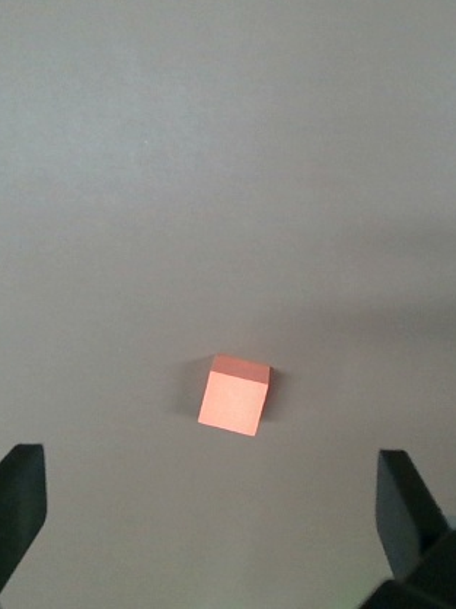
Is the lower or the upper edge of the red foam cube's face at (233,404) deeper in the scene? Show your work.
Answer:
Normal (right, down, forward): [-0.10, 0.22, -0.97]
Result: the lower edge
